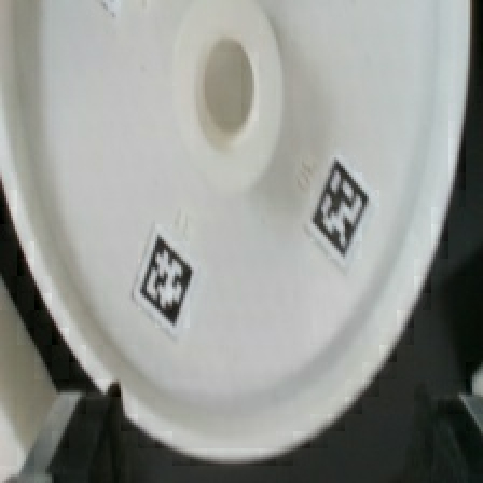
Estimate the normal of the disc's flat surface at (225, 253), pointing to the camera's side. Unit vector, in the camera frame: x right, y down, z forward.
x=0.04, y=0.32, z=-0.95

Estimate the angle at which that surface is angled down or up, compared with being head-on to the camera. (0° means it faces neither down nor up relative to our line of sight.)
down by 20 deg

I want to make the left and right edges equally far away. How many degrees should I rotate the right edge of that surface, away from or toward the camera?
0 deg

